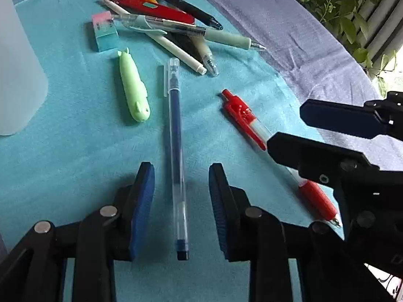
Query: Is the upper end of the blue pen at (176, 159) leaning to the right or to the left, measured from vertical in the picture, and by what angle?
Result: 3 deg left
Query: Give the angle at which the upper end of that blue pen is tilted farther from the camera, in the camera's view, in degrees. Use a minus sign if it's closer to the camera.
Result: 22
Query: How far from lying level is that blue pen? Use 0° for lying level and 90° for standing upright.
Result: 0 deg
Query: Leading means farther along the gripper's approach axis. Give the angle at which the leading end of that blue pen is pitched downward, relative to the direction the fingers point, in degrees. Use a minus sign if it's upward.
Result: -45
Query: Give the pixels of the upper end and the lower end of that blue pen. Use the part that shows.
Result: (172, 58) and (183, 260)
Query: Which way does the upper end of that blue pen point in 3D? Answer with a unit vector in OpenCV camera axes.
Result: x=-0.10, y=-0.94, z=0.34
